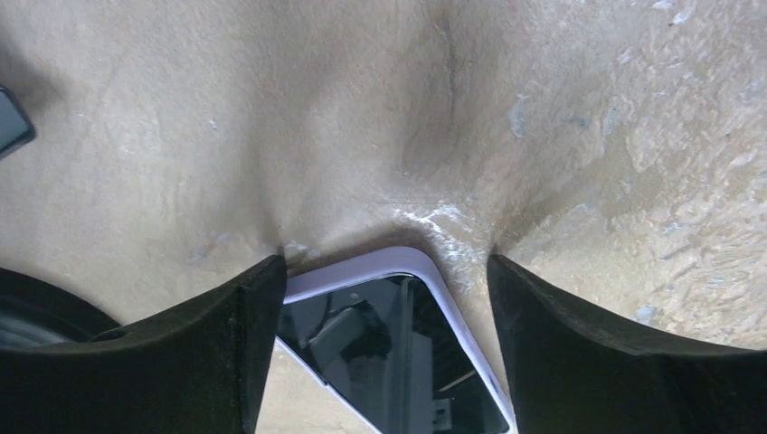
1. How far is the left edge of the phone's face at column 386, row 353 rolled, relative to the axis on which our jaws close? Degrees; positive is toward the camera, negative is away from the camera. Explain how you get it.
Normal (right, down, forward): [-0.01, 0.58, -0.81]
Line between the fingertips: [1.00, 0.00, -0.02]
Result: 0
